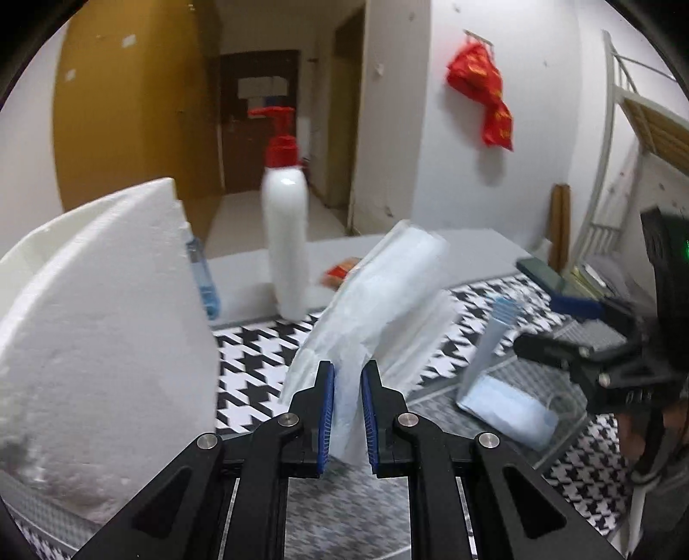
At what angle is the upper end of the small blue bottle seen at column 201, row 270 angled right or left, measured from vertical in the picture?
Left by 17°
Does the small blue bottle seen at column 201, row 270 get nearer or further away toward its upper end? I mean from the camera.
Nearer
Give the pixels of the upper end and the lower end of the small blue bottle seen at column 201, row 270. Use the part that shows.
column 187, row 222 and column 217, row 318
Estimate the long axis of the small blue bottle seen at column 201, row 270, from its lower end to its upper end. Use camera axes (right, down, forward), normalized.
[-0.02, -0.85, -0.53]
